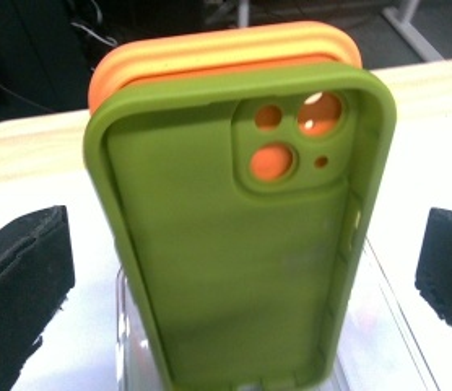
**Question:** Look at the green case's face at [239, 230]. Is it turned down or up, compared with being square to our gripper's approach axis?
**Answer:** Down

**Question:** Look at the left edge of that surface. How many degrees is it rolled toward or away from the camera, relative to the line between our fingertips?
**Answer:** 7 degrees toward the camera

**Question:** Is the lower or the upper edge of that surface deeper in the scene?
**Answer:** The lower edge

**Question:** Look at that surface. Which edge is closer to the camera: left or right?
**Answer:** The left edge

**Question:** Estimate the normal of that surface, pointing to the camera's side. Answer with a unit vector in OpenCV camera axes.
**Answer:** [0.15, 0.57, -0.81]

